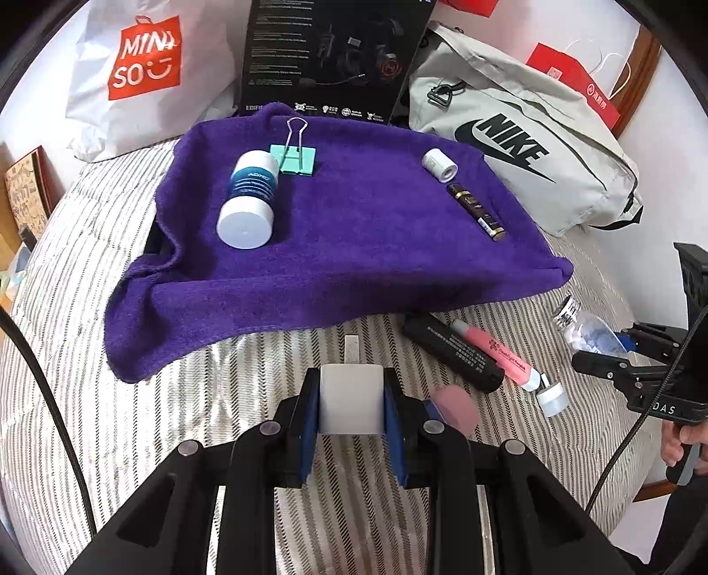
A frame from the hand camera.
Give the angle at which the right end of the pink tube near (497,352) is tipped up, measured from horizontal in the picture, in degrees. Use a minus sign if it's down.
-39
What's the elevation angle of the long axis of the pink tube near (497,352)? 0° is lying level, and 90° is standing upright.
1°
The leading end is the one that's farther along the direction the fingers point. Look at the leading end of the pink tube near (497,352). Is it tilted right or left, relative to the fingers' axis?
left
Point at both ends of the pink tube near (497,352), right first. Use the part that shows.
(538,387) and (455,319)
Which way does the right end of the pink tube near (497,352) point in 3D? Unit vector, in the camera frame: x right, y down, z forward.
[0.80, 0.58, -0.14]
